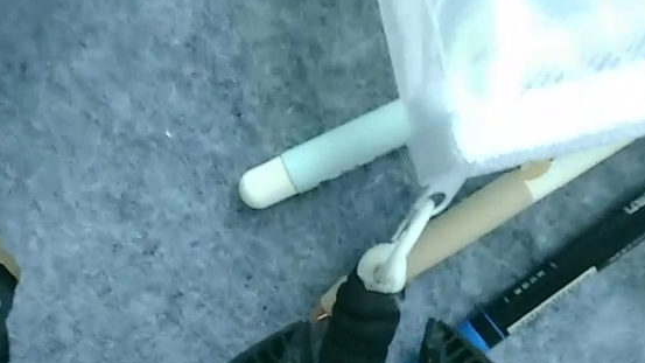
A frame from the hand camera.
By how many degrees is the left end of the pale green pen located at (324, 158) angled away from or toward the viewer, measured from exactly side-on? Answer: 3° away.
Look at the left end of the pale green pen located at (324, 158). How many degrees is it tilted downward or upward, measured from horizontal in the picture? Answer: 26° down.
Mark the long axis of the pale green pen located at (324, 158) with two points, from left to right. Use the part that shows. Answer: (241, 199) and (409, 117)
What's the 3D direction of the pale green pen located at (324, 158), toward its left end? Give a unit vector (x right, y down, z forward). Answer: [-0.90, 0.43, 0.07]
